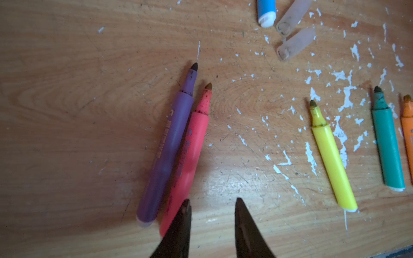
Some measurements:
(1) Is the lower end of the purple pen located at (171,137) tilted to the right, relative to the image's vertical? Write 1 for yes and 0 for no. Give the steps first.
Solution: Ends: lower (142,226); upper (196,62)
Result: 0
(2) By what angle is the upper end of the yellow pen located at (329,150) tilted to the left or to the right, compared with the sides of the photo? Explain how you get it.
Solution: Ends: upper (312,99); lower (349,212)
Result: Left by 18°.
